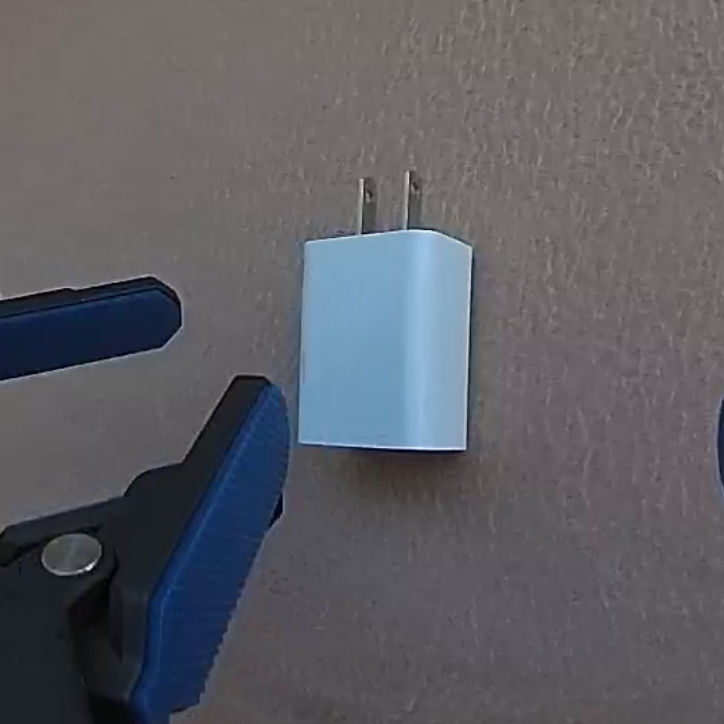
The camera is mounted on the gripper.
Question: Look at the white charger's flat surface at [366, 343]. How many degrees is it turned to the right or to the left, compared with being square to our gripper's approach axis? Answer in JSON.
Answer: {"direction": "left", "degrees": 27}

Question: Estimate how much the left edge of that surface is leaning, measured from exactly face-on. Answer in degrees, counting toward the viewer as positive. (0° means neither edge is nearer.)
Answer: -32

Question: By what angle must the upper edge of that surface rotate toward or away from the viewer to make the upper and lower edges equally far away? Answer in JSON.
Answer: {"turn": "toward", "degrees": 5}

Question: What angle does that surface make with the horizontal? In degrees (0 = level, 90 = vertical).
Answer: 4 degrees

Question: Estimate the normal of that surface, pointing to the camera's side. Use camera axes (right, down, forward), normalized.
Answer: (-0.54, -0.05, -0.84)

